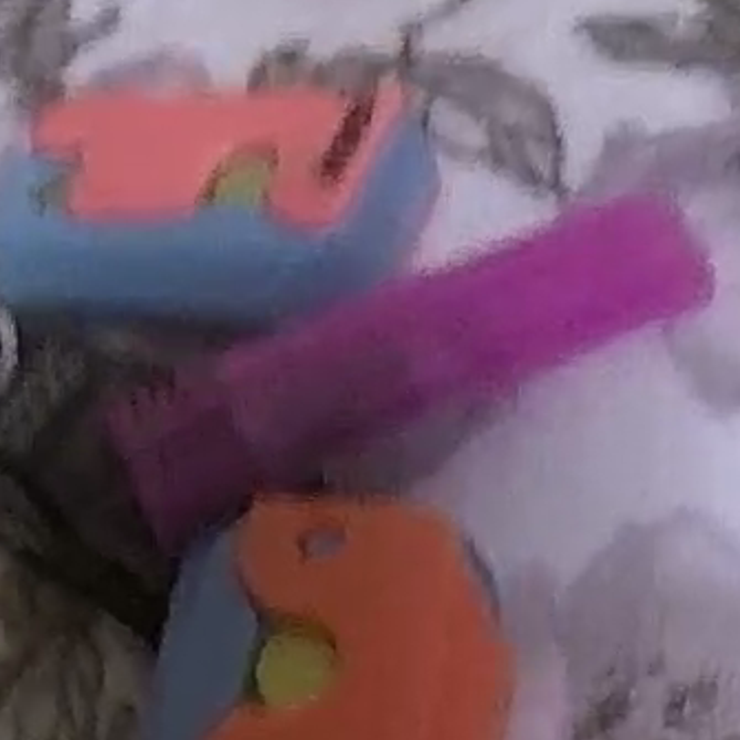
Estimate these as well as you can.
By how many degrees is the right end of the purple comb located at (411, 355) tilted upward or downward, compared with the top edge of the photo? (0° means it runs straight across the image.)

up by 23°

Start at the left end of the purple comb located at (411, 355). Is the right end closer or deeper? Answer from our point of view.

deeper

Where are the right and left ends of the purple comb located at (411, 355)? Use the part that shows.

(701, 242) and (127, 485)

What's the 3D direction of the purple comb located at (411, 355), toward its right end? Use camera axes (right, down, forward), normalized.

x=0.89, y=-0.38, z=0.24

